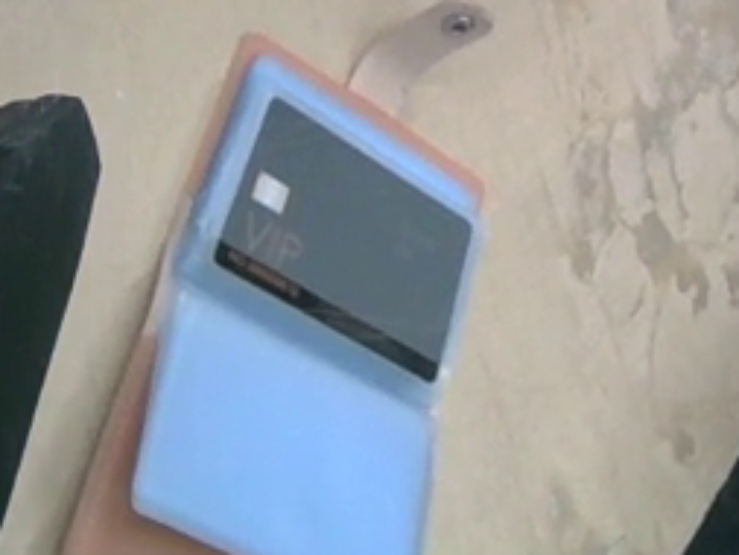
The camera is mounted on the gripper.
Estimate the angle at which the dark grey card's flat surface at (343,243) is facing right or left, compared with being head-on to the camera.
39 degrees right
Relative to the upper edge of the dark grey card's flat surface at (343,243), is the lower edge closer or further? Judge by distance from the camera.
closer
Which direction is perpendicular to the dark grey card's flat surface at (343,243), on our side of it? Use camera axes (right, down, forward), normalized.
[0.64, -0.14, -0.76]
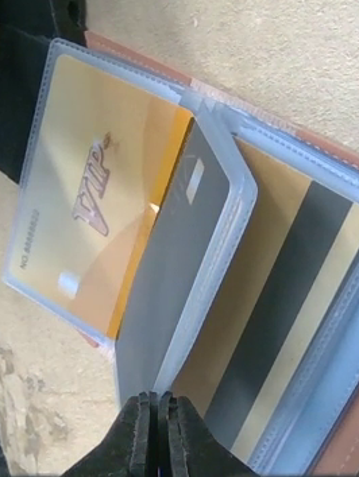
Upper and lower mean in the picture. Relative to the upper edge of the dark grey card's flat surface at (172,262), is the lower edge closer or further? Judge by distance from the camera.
closer
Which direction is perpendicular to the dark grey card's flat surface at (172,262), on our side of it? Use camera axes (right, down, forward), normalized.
[-0.91, -0.20, -0.36]
